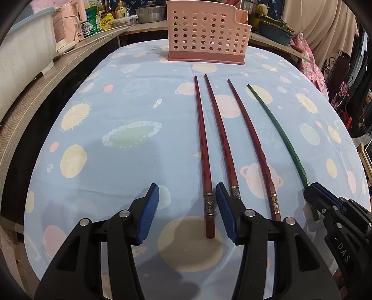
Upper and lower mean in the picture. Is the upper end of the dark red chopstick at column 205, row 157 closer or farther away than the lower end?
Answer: farther away
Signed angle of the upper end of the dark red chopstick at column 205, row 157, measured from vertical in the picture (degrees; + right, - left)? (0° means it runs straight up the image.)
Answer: -5
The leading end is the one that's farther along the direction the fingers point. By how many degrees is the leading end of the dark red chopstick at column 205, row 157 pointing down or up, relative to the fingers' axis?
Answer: up by 42°
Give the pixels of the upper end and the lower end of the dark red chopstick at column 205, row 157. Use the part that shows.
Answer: column 195, row 75 and column 210, row 238
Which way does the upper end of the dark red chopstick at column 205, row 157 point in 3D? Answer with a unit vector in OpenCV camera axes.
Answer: x=-0.02, y=-0.85, z=0.53
